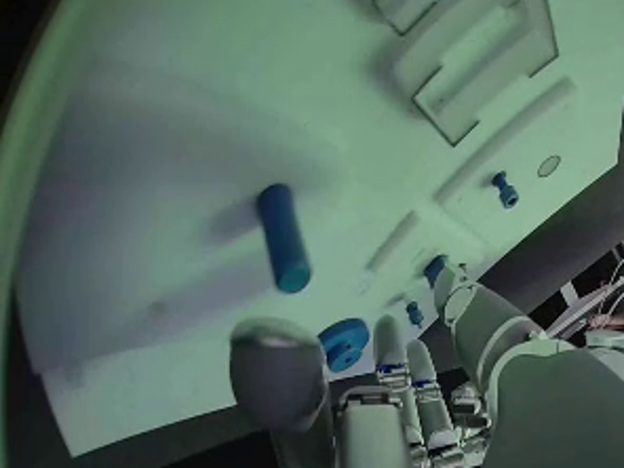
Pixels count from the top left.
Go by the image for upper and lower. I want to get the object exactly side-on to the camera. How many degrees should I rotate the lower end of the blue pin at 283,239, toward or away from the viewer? Turn it 48° away from the viewer
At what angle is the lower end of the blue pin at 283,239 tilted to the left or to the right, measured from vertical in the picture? 13° to the right
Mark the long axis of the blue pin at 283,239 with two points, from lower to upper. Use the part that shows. 297,292 and 272,184
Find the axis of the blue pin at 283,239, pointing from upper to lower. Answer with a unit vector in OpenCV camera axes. (0.26, 0.65, -0.71)
